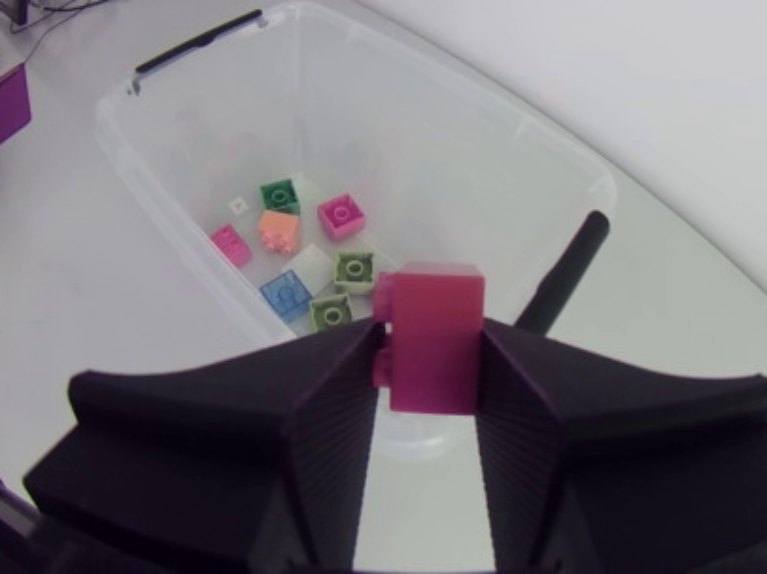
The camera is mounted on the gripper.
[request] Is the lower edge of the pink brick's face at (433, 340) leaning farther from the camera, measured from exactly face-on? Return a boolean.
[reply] True
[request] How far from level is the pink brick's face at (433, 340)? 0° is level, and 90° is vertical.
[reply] 38 degrees
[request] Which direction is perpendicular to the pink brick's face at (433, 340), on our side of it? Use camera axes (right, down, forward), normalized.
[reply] x=-0.12, y=0.16, z=-0.98
